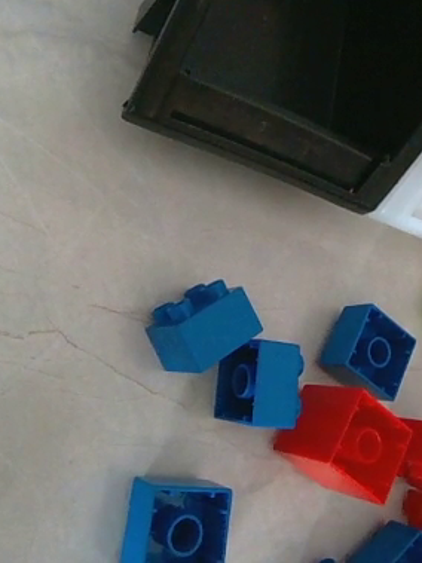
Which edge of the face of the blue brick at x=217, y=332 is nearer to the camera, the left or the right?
the left edge

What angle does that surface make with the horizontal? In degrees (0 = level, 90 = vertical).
1°

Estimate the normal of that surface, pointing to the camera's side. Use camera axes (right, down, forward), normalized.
(0.44, -0.09, -0.89)

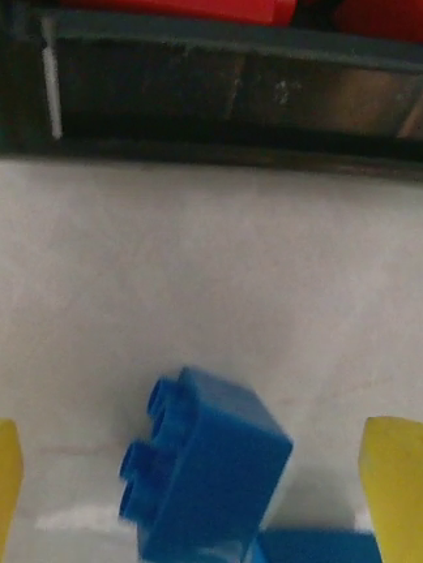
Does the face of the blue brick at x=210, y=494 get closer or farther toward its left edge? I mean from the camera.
closer

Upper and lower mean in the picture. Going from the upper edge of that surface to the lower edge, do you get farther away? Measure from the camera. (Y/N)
Y

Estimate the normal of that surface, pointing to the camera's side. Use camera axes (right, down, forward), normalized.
(0.16, 0.11, -0.98)

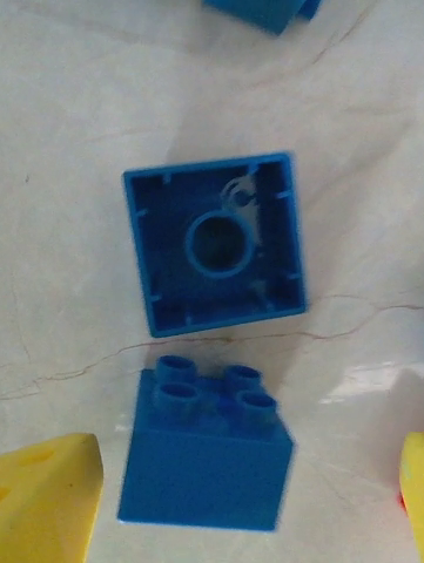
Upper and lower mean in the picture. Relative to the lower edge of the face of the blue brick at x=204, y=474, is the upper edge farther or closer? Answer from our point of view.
closer

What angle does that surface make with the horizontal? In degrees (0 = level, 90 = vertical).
1°

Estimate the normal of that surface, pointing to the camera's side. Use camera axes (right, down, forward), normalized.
(0.08, 0.14, -0.99)

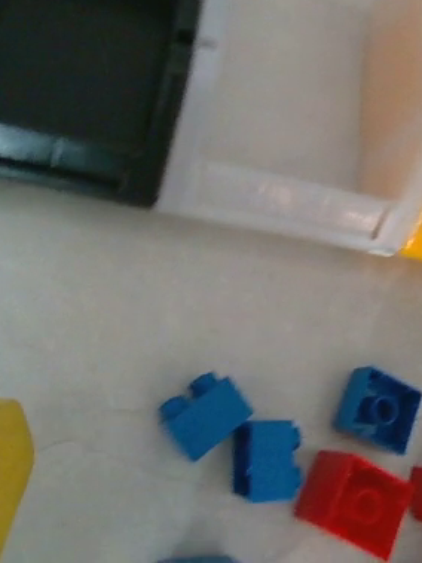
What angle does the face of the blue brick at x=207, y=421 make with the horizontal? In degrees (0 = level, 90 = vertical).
1°

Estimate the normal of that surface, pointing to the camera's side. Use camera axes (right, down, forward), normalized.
(0.19, -0.19, -0.96)

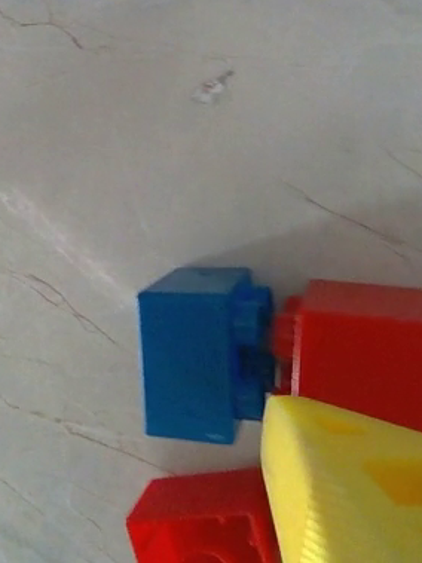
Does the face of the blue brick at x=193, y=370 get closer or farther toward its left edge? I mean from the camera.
farther

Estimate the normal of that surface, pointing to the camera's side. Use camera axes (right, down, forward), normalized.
(-0.18, 0.18, -0.97)

